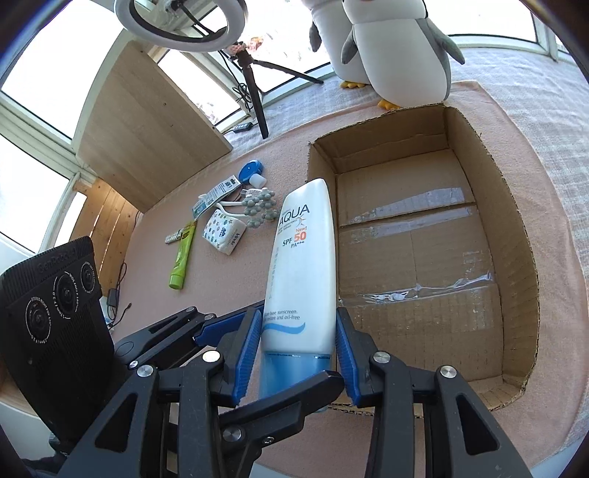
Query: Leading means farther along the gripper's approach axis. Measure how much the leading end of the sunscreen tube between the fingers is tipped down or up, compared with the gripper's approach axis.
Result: 50° up.
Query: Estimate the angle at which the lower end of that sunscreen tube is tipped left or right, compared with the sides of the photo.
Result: 5° left.
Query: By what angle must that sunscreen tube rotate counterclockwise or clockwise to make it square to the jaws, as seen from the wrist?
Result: Turn it 6° counterclockwise.
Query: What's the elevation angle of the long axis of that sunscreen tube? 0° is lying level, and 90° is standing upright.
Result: 2°.
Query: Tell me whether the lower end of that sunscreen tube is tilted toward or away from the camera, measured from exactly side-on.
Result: Toward.
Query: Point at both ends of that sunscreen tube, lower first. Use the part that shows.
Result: column 291, row 402 and column 309, row 177
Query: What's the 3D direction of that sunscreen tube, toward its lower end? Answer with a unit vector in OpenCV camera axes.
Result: (-0.09, 0.87, -0.48)
